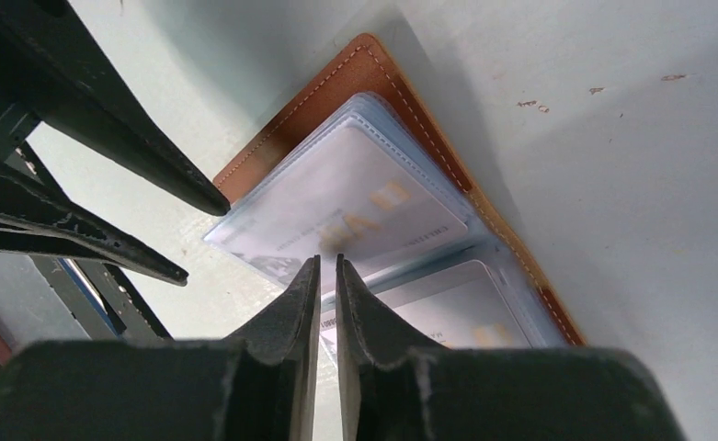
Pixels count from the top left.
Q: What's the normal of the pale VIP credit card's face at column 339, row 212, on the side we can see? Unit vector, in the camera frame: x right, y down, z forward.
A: [-0.27, 0.57, -0.77]
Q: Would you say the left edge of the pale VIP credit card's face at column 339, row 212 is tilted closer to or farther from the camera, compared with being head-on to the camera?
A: farther from the camera
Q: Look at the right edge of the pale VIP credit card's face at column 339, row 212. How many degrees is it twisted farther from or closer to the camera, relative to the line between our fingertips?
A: closer to the camera by 19°
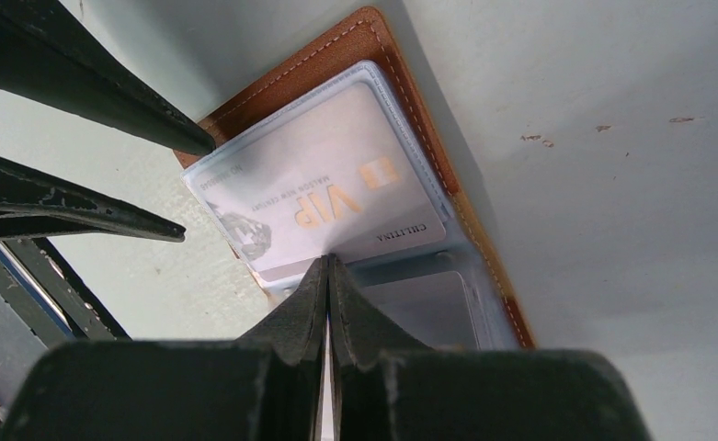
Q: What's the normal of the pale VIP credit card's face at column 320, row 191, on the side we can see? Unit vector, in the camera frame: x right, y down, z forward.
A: [-0.35, 0.45, -0.82]
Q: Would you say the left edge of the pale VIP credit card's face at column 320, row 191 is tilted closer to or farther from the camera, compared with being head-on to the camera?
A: farther from the camera
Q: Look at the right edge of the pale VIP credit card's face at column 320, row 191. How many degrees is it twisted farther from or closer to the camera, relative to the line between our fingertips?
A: closer to the camera by 24°
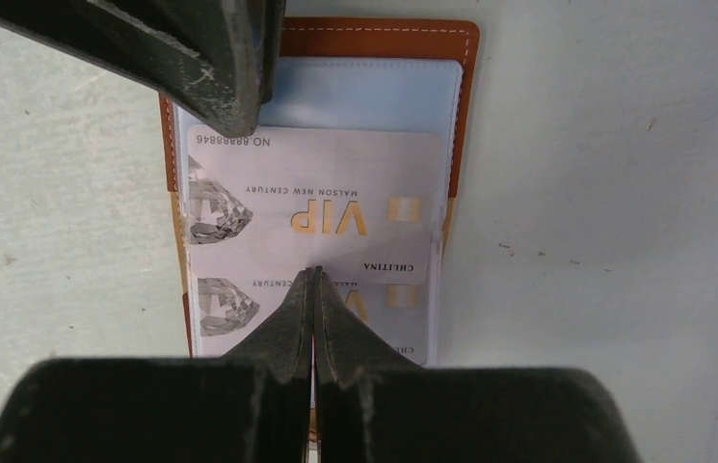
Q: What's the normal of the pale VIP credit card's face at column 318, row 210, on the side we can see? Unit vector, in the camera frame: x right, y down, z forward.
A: [0.11, 0.27, -0.96]
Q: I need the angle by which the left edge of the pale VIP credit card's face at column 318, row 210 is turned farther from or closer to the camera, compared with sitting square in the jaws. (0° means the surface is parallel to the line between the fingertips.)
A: closer to the camera by 1°
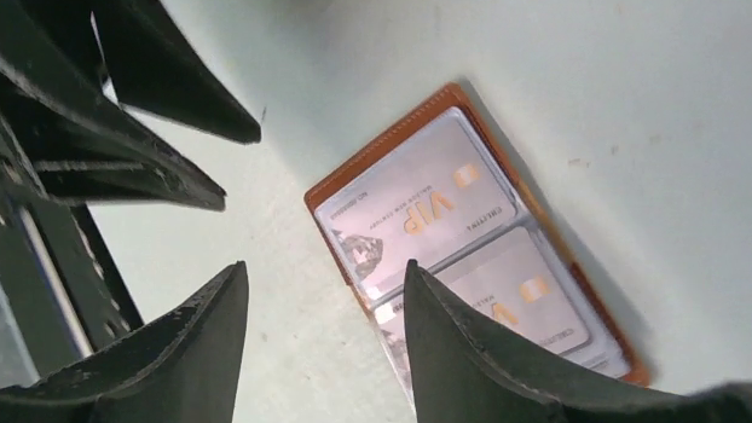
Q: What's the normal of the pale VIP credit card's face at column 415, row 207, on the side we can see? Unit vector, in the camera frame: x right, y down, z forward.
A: [-0.45, 0.00, -0.89]
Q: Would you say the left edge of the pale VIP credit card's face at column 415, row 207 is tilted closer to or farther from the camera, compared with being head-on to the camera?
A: farther from the camera
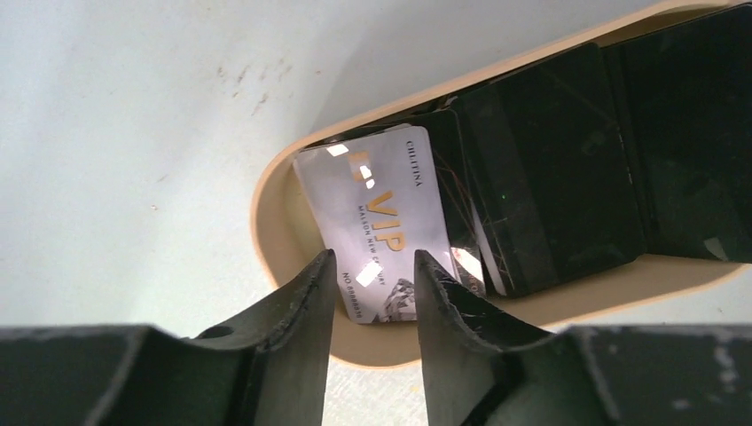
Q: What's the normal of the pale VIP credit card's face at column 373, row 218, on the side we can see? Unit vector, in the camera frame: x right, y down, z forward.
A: [-0.25, 0.37, -0.89]
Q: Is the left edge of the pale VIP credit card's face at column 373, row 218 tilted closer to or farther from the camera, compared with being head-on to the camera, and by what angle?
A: farther from the camera by 16°
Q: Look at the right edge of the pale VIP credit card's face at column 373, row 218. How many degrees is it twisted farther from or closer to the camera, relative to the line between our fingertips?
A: closer to the camera by 14°
